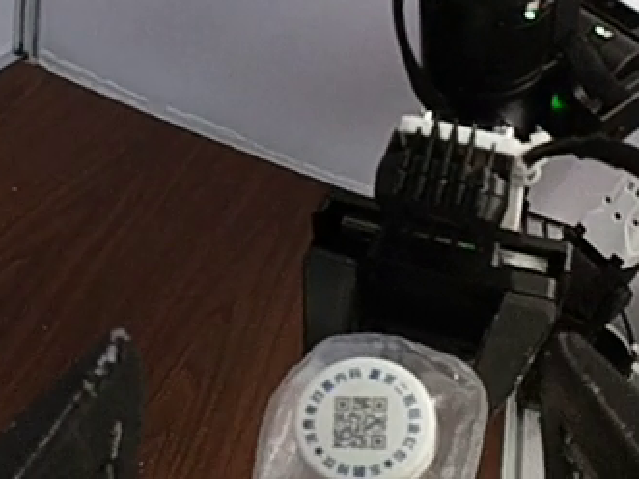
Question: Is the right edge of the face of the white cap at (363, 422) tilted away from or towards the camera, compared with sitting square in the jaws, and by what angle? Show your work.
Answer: Normal (right, down, forward): x=-0.17, y=-0.44, z=-0.88
Line between the fingertips: x=1.00, y=0.01, z=-0.03
Result: 9° towards.

